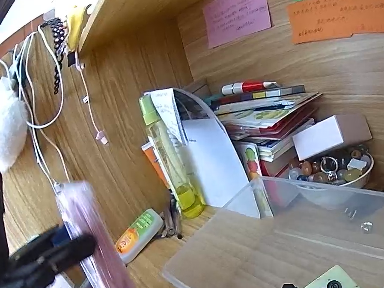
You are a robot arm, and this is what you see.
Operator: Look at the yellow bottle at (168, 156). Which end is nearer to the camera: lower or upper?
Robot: The upper end.
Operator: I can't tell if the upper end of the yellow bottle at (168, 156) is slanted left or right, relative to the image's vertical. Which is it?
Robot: Left.
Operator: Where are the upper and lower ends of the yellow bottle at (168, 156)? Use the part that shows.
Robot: (143, 96) and (197, 215)
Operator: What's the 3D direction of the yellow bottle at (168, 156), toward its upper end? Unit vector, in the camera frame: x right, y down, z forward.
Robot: (-0.41, -0.89, -0.21)
